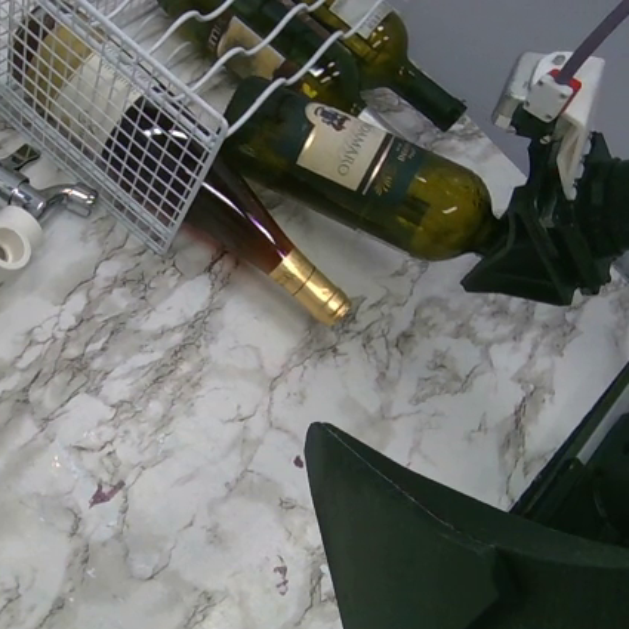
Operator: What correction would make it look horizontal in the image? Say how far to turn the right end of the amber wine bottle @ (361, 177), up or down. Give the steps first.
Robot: Ends: right (494, 239); left (235, 120)
Result: turn it 25 deg up
